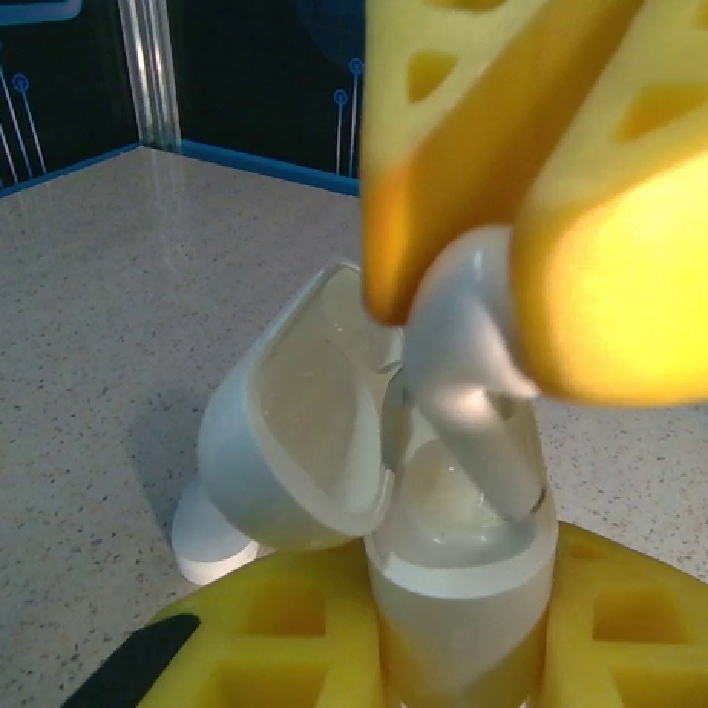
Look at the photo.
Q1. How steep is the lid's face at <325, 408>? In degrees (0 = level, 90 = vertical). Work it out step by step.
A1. Normal (right, down, forward): x=0.72, y=-0.56, z=-0.41
Up: x=0.04, y=-0.80, z=-0.59
Result: 44°

